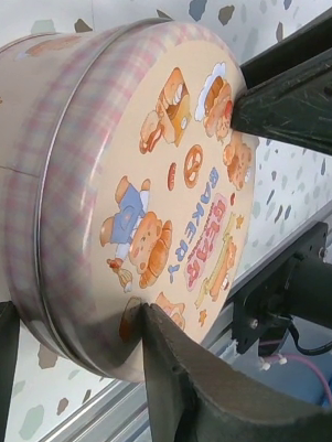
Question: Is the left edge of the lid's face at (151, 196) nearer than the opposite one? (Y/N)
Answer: Y

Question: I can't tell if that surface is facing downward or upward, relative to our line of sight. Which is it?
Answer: downward

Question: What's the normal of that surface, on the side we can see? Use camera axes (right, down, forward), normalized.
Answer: [0.84, 0.18, -0.50]

